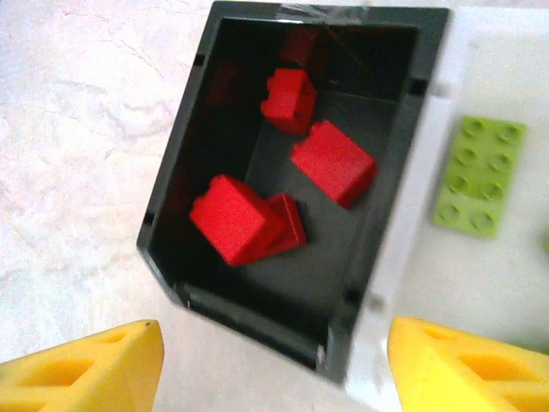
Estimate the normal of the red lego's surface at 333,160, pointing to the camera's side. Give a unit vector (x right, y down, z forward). x=-0.36, y=-0.12, z=-0.93
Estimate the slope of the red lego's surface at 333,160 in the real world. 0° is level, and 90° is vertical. 1°.
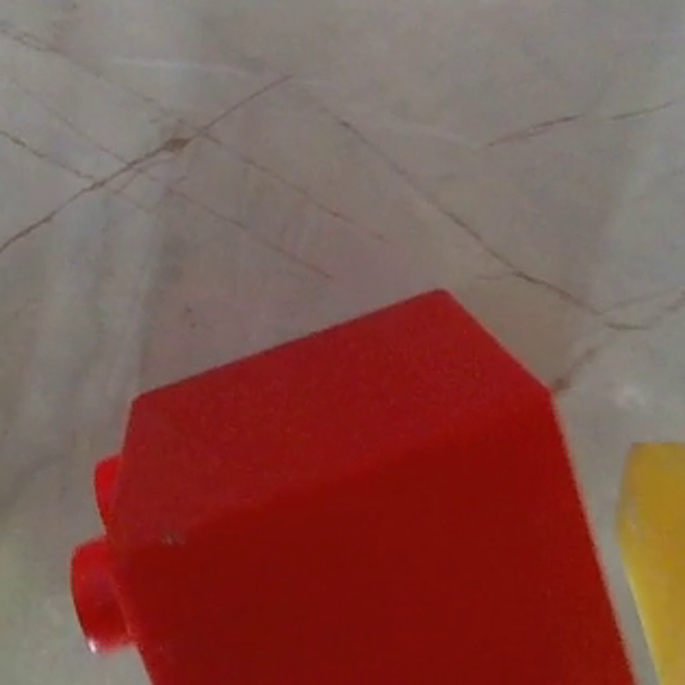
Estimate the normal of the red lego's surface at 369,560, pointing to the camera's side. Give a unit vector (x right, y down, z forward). x=0.14, y=0.33, z=-0.93
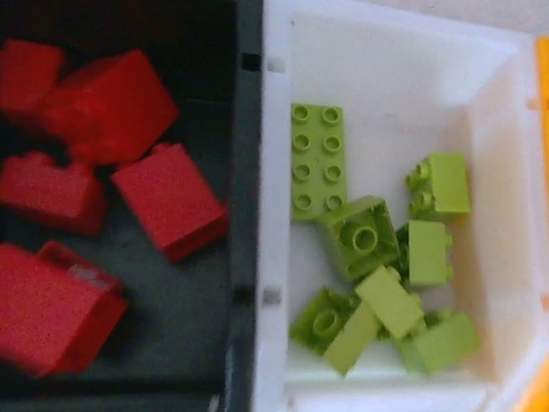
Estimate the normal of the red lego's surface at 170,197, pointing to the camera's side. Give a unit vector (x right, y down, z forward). x=0.08, y=-0.29, z=-0.96
